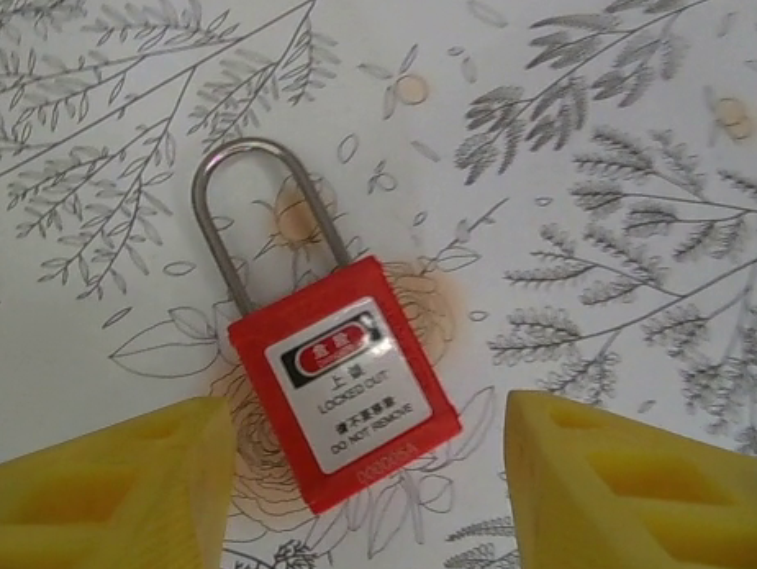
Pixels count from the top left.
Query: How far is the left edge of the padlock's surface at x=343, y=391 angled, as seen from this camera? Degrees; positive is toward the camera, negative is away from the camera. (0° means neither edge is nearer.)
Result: 6
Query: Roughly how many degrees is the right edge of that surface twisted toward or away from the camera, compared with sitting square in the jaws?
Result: 8° away from the camera.
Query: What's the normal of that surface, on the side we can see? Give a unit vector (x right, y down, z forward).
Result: x=0.16, y=-0.10, z=-0.98
